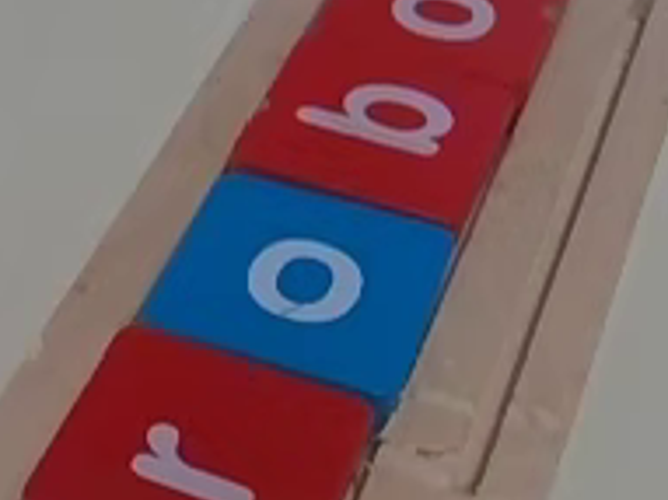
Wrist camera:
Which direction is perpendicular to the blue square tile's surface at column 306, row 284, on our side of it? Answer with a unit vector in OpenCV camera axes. [0.19, -0.76, -0.62]
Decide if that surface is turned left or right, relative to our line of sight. Right.
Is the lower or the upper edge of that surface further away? The upper edge.
